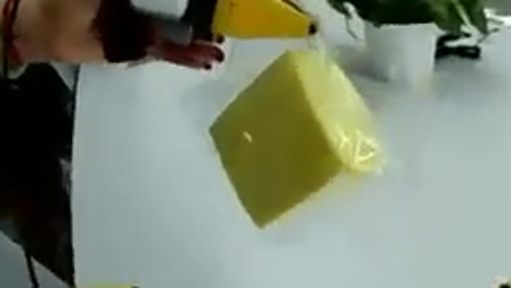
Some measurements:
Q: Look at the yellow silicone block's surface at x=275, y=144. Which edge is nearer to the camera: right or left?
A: the right edge
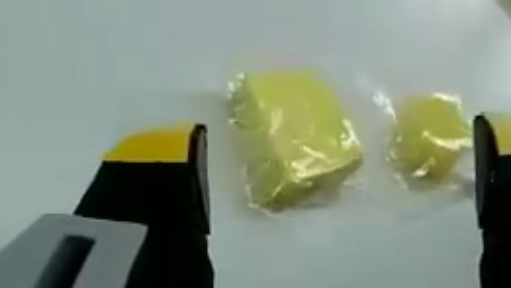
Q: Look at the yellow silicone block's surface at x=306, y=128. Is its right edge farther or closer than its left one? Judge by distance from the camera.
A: farther
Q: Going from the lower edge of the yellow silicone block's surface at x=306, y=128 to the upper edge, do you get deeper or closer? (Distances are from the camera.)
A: deeper
